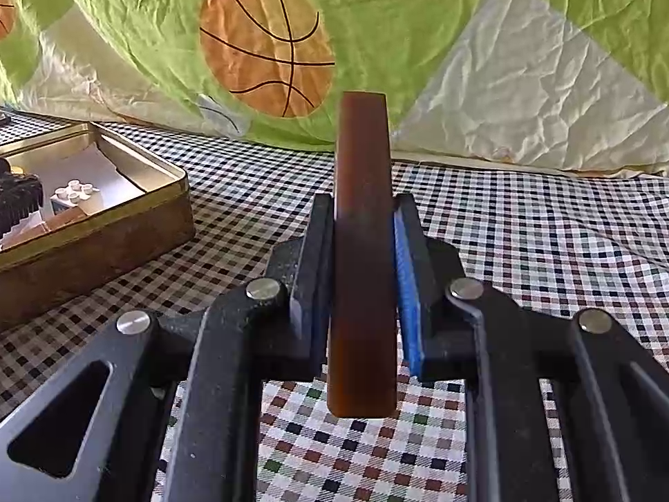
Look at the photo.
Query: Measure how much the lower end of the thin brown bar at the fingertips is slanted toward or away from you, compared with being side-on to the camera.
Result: toward me by 25 deg
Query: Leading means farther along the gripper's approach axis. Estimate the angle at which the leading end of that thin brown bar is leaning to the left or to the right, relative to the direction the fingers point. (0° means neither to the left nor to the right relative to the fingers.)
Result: to the left by 1 deg
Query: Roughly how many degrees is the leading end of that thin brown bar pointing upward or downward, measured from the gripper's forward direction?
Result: upward by 32 deg
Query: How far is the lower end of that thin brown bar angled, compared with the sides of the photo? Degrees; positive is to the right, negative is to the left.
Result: 1
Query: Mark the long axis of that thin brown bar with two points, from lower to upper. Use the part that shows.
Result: [368, 418] and [361, 92]
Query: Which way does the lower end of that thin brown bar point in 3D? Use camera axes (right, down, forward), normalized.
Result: (-0.02, 0.93, -0.37)
